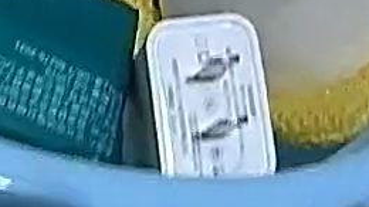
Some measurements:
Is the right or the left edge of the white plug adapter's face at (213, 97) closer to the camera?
Left.
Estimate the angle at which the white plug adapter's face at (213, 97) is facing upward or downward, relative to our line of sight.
Up by 14°.
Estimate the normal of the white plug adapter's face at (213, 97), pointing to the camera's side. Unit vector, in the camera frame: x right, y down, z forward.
(0.17, -0.22, -0.96)
